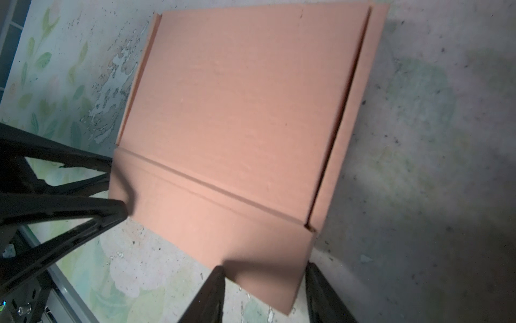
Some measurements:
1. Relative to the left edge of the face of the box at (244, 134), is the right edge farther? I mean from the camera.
no
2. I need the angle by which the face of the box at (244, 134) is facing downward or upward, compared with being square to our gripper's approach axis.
up by 34 degrees
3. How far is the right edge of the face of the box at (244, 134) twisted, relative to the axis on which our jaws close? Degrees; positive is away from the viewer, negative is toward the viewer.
-22
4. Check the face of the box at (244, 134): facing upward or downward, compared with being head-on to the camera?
up
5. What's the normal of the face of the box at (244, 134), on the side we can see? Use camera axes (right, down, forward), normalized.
(-0.38, -0.15, -0.91)
